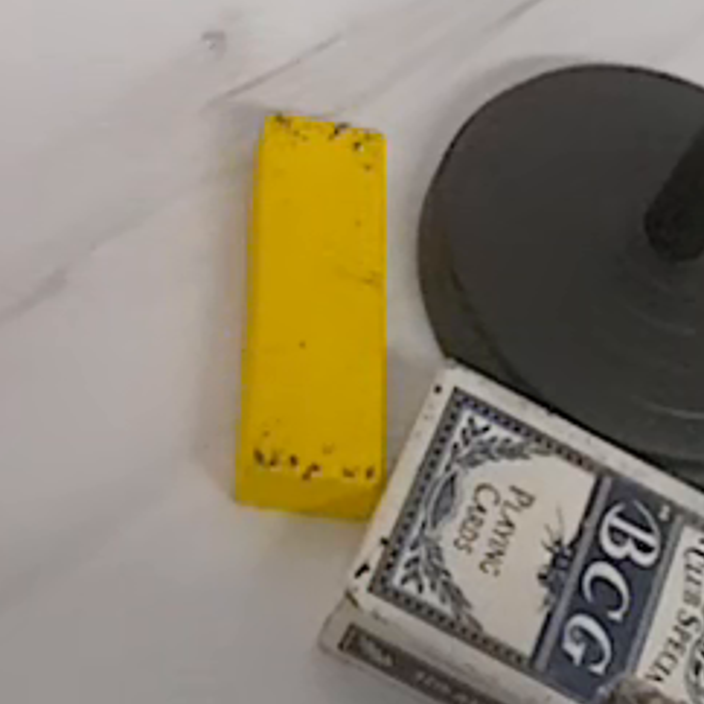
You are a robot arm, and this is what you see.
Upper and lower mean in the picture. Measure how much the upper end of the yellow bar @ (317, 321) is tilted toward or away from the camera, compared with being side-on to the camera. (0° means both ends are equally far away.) 34° away
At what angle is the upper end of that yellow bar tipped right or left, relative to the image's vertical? 1° right
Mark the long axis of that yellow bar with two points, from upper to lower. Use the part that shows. (319, 118) and (315, 521)
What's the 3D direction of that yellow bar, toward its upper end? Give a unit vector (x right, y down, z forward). x=0.00, y=-0.84, z=0.55
